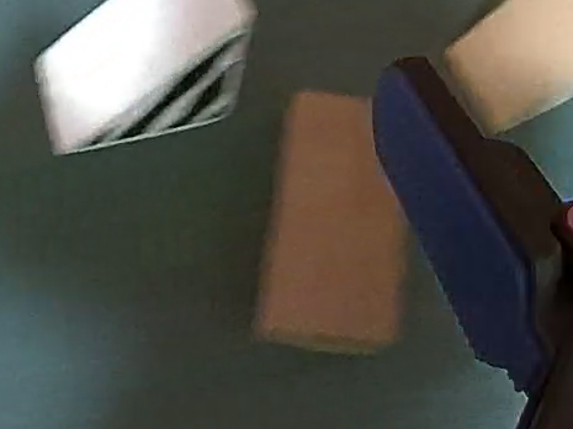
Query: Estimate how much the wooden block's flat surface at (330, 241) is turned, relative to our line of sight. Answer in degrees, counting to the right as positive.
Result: 13
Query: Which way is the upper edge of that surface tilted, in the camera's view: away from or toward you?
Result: Away
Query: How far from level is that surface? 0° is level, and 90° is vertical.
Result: 1 degree
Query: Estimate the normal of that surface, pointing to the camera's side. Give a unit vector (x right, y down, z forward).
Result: (0.17, -0.37, -0.91)
